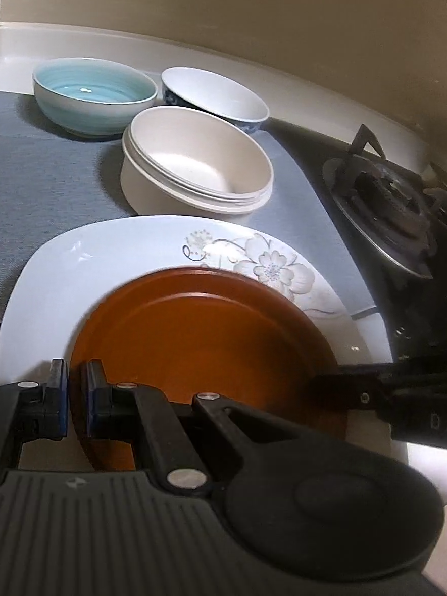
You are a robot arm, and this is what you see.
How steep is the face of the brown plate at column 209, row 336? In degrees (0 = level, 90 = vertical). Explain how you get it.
Normal (right, down, forward): (0.42, -0.44, -0.79)
Up: (0.40, -0.56, -0.72)
Result: 8°.
